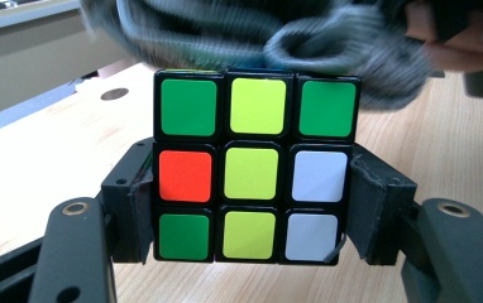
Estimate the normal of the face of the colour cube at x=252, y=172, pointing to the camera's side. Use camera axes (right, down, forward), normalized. [0.09, 0.14, -0.99]
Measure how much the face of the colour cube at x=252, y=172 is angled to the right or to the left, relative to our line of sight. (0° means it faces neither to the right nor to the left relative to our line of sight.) 7° to the right
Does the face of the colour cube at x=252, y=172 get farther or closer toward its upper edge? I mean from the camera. Closer
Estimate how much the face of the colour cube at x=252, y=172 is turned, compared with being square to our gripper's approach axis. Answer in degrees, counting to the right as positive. 0
